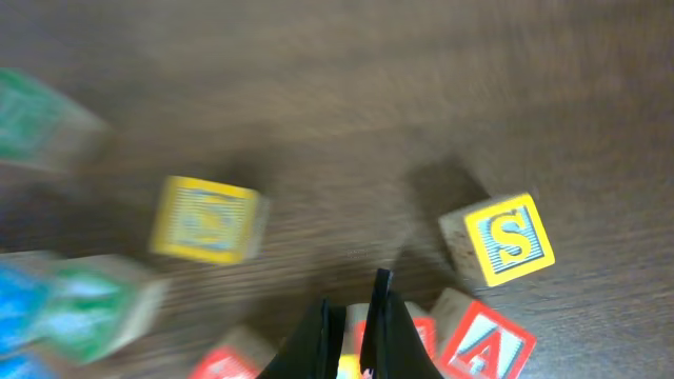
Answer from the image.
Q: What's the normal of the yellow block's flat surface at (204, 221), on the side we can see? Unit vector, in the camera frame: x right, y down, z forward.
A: x=0.03, y=-0.07, z=-1.00
